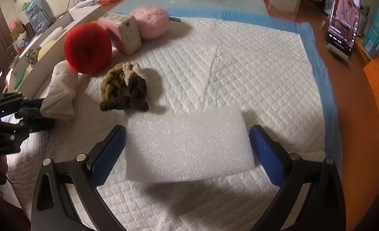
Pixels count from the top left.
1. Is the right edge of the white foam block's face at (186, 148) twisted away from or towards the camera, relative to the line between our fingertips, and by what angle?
towards the camera by 5°
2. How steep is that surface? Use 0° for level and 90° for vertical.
5°
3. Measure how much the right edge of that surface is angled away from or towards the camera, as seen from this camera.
towards the camera by 6°
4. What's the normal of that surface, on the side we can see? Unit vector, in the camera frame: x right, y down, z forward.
x=-0.08, y=-0.33, z=-0.94
